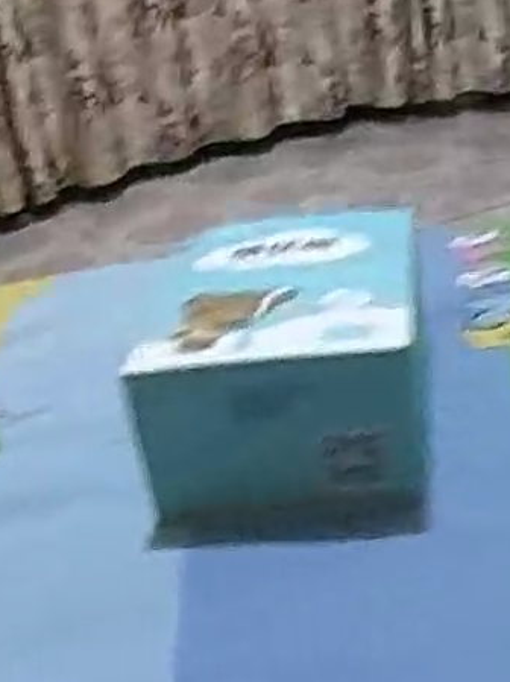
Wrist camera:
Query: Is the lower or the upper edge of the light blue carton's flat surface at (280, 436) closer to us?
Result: Upper.
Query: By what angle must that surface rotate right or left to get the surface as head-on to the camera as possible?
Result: Turn it right by 9°.
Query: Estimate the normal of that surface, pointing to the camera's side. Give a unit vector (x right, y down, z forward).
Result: x=-0.16, y=0.39, z=-0.91
